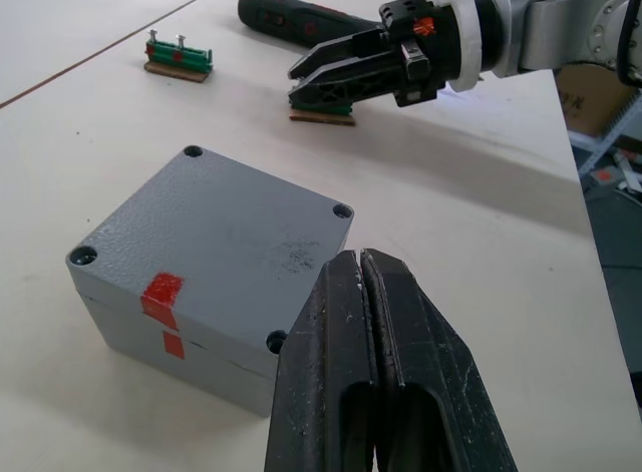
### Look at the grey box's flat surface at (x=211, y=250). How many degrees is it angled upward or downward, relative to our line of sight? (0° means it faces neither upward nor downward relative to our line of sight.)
38 degrees up

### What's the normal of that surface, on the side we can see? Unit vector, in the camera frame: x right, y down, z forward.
(0.18, -0.65, -0.74)

